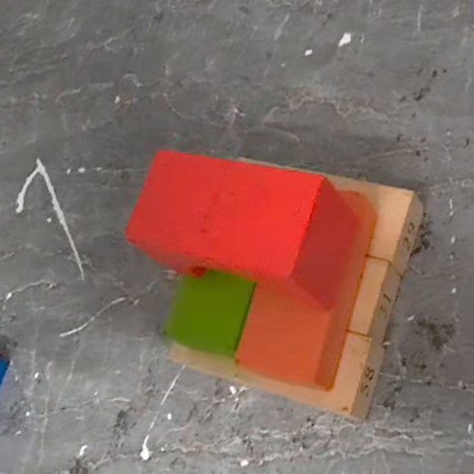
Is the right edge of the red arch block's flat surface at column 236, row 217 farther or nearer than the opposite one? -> Nearer
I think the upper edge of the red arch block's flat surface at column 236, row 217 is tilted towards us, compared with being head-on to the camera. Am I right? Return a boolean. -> False
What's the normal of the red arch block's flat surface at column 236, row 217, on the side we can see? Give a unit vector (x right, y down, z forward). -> [-0.51, -0.38, -0.77]
